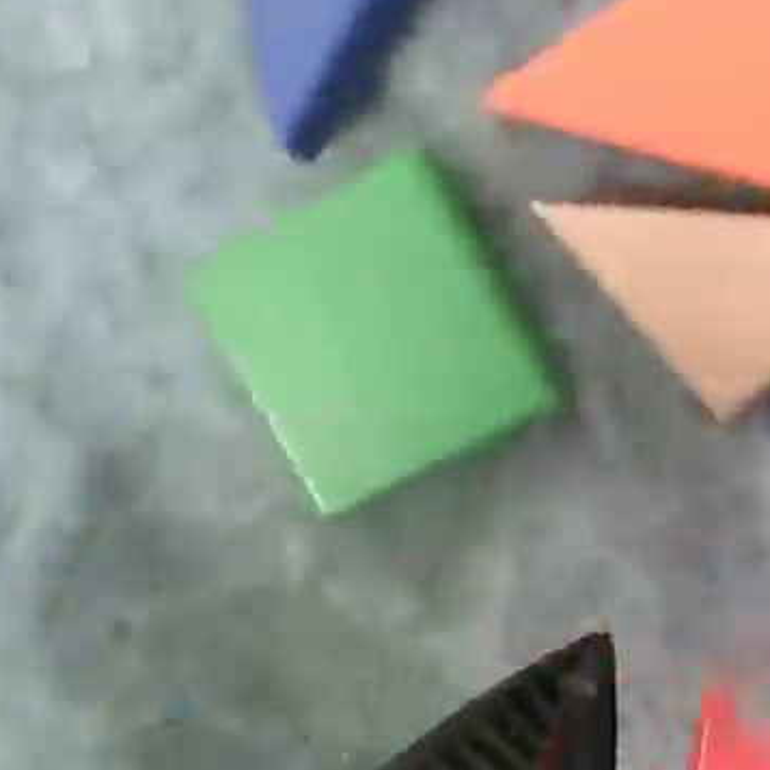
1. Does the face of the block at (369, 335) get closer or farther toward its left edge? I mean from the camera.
farther
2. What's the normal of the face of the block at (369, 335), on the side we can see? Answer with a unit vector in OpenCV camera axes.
(-0.41, 0.10, -0.91)
